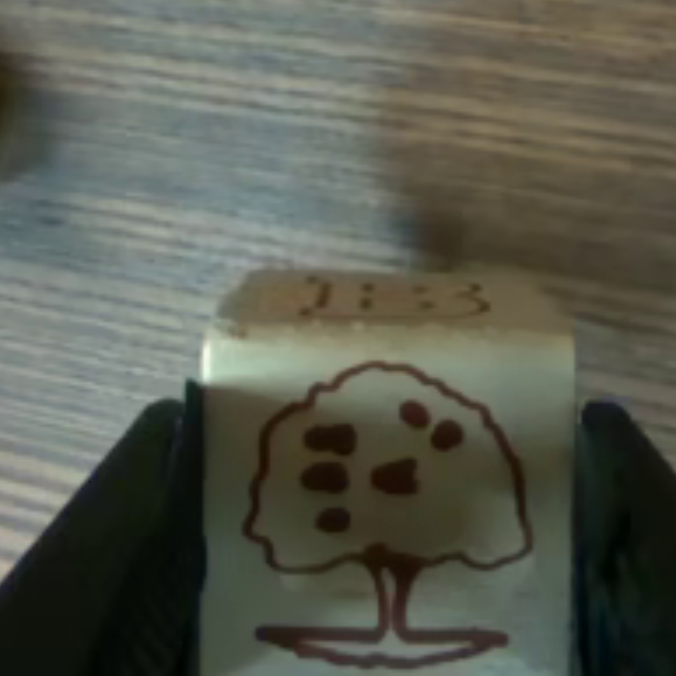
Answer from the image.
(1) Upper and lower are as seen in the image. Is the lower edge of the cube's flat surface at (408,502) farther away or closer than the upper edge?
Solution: Farther away
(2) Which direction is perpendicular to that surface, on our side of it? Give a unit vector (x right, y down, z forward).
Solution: x=-0.04, y=0.24, z=-0.97
